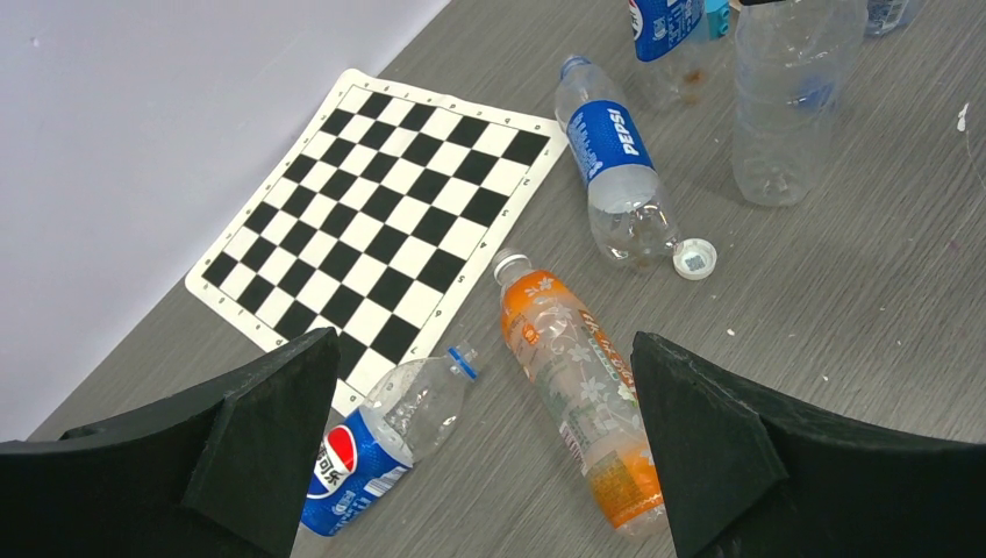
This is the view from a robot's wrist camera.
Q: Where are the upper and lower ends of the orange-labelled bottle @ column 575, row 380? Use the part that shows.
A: column 504, row 249 and column 658, row 532
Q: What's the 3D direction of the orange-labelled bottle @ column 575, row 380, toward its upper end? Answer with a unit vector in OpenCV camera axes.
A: x=-0.37, y=-0.73, z=0.57
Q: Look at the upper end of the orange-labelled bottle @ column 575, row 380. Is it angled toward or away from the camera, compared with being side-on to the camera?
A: away
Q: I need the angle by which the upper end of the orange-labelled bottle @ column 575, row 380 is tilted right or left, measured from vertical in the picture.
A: left by 29 deg
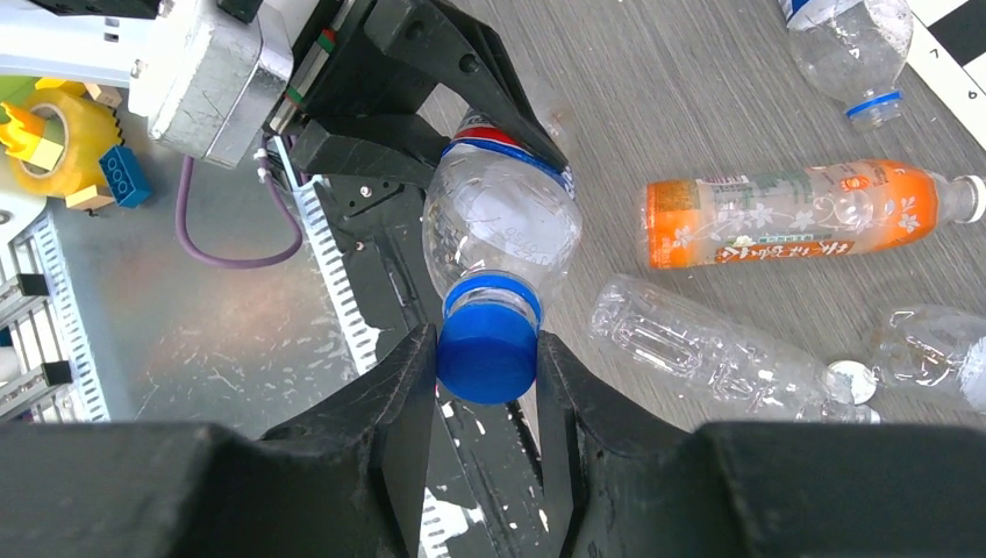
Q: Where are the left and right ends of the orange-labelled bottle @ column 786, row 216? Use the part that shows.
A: column 640, row 229 and column 985, row 197
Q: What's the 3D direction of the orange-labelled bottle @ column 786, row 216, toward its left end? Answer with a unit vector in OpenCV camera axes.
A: x=-0.95, y=0.07, z=0.30
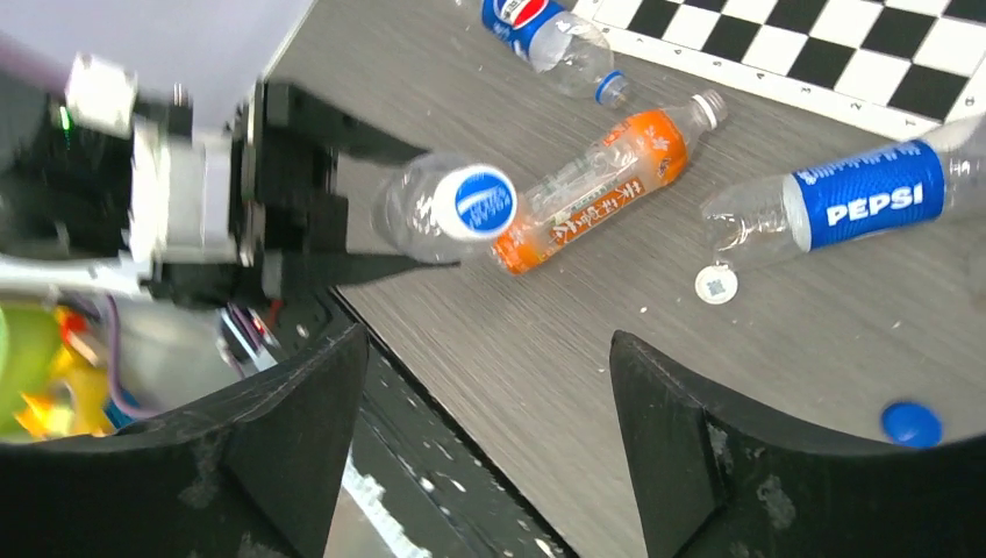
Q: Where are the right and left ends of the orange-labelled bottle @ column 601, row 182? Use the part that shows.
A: column 719, row 94 and column 496, row 258
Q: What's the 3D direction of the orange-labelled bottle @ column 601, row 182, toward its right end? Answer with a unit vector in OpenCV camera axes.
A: x=0.78, y=-0.57, z=-0.25
